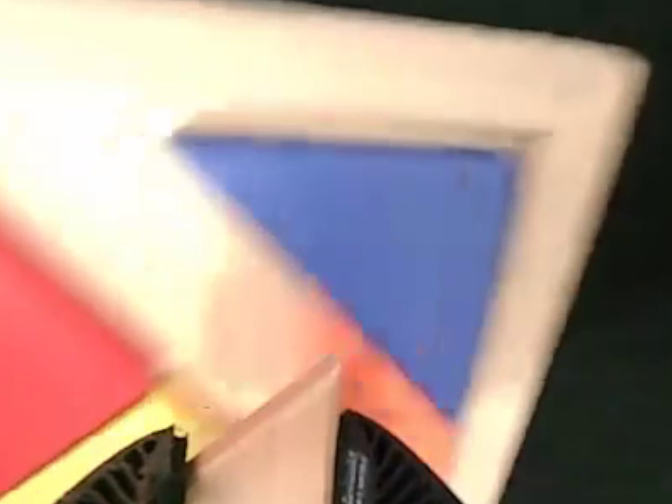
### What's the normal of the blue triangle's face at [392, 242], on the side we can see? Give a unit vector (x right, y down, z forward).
(0.03, 0.47, -0.88)

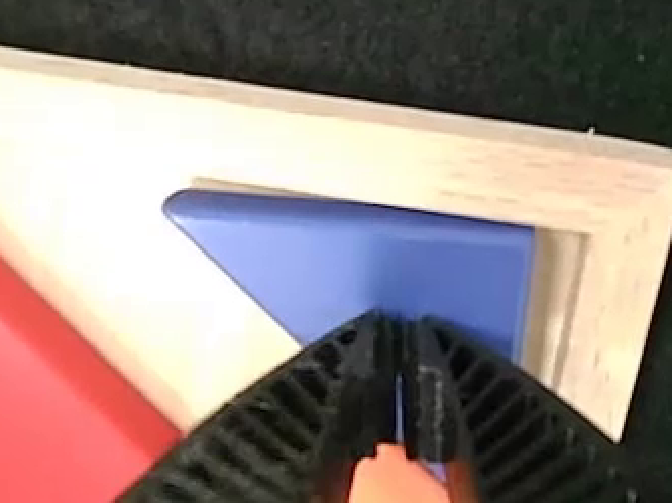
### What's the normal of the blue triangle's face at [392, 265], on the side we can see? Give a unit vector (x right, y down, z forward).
(-0.20, 0.46, -0.87)

